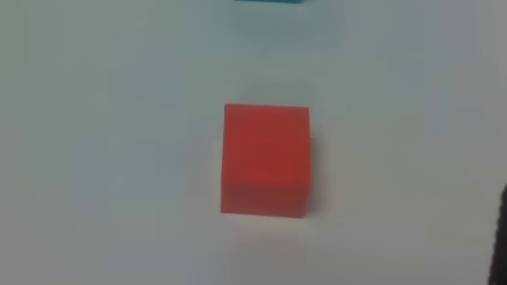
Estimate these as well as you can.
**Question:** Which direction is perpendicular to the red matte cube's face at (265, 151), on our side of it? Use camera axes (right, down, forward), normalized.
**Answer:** [0.05, -0.42, -0.90]

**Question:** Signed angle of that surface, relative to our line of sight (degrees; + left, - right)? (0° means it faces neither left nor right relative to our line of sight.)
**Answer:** -4

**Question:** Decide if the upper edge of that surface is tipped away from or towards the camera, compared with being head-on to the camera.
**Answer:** Away

